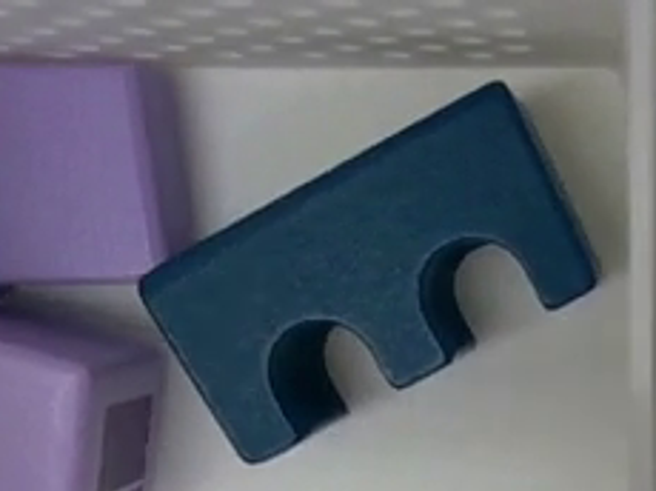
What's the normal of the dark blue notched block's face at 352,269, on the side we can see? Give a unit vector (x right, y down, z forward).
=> (-0.19, 0.05, -0.98)
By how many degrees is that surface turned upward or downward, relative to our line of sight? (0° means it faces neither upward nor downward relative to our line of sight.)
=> 4 degrees downward
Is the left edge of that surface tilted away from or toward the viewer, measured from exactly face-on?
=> Away from the viewer
